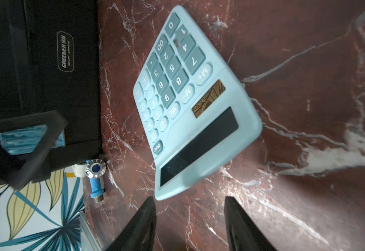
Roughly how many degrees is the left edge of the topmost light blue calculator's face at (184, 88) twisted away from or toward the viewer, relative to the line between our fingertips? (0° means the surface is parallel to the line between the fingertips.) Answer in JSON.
{"direction": "away", "degrees": 42}
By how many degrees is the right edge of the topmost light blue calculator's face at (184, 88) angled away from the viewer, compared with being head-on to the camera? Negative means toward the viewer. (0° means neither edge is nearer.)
-45
